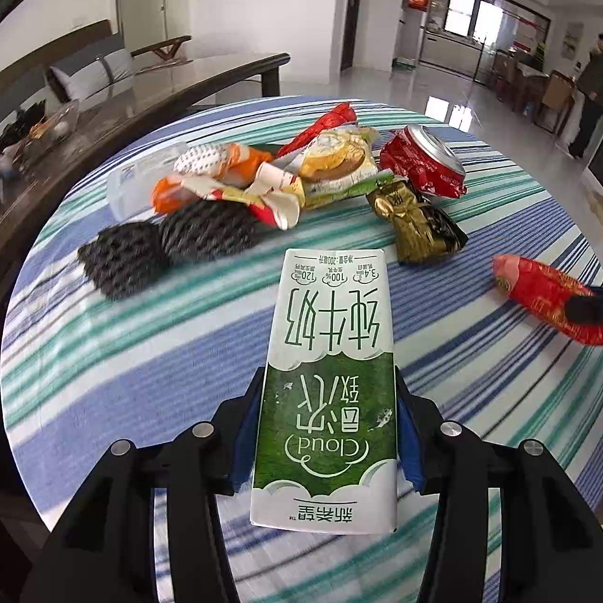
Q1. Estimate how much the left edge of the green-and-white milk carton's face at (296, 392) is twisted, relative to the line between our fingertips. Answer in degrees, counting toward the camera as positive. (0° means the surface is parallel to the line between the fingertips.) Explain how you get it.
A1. Normal (right, down, forward): (-0.11, -0.56, -0.82)
Line between the fingertips: (1.00, 0.01, -0.08)
Result: -2

